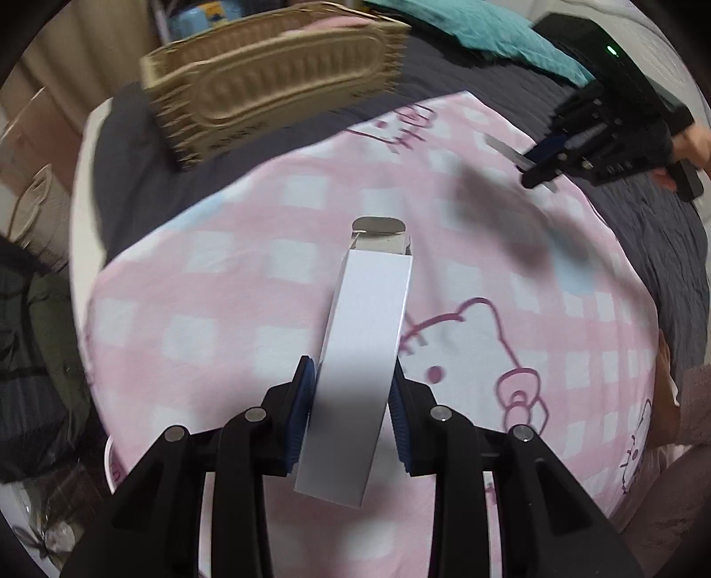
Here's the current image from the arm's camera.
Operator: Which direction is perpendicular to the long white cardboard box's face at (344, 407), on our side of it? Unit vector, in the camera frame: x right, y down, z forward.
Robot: [-0.06, -0.34, -0.94]
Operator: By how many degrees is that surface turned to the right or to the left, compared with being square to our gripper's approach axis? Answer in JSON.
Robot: {"direction": "left", "degrees": 6}
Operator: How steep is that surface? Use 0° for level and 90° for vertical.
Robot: 8°.
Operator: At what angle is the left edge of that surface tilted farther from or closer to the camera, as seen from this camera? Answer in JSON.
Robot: {"direction": "farther", "degrees": 6}
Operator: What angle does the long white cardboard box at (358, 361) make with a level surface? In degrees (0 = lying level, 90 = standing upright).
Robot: 2°.
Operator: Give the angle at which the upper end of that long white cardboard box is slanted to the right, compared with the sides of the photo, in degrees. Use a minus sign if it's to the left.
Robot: 12
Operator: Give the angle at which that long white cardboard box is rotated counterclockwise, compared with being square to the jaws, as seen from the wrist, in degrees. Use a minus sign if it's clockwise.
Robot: -14
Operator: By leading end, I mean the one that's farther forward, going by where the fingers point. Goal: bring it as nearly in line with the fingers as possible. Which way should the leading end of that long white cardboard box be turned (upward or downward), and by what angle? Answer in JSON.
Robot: {"turn": "down", "degrees": 58}
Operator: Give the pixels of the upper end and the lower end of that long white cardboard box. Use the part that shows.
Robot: (387, 217) and (325, 501)
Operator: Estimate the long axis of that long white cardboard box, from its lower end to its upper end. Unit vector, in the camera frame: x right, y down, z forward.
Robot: [0.21, -0.93, 0.31]
